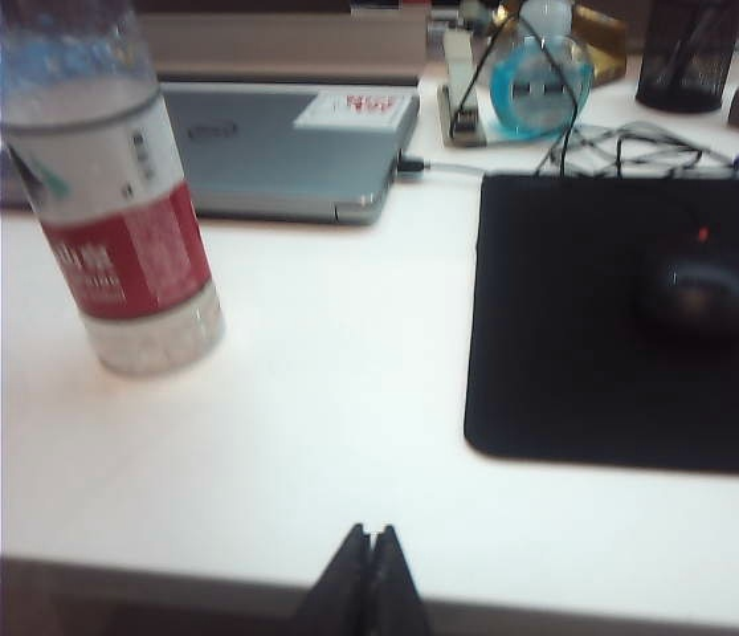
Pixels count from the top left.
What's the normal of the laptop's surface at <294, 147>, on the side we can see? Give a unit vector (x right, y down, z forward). x=-0.08, y=-0.79, z=-0.61
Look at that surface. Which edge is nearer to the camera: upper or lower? the lower edge
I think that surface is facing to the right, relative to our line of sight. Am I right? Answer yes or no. no
